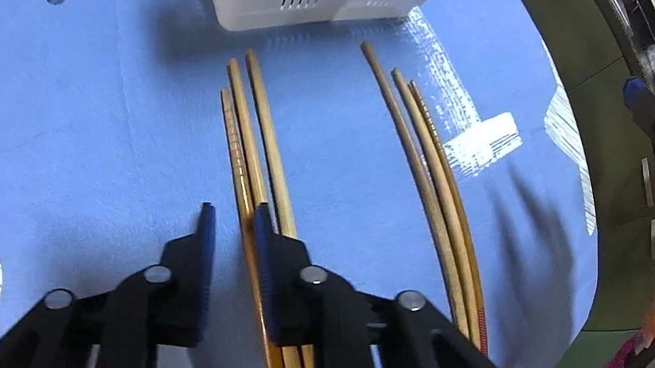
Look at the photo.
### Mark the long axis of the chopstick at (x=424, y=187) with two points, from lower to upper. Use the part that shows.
(x=462, y=338) and (x=361, y=43)

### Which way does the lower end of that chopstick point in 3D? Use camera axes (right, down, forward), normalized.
x=0.35, y=0.94, z=-0.03

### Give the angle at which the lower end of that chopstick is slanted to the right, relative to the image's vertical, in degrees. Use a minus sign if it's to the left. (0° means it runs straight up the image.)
19

